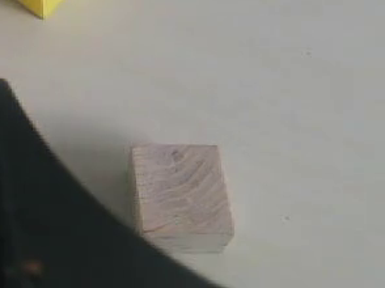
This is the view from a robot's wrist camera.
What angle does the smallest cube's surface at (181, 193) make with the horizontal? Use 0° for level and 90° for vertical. 1 degree
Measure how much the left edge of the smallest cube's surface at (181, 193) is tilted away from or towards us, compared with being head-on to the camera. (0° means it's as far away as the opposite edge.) towards by 7 degrees
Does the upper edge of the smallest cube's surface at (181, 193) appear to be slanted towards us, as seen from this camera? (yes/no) no
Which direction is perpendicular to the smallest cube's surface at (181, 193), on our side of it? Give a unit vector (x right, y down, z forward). x=0.13, y=-0.33, z=-0.94
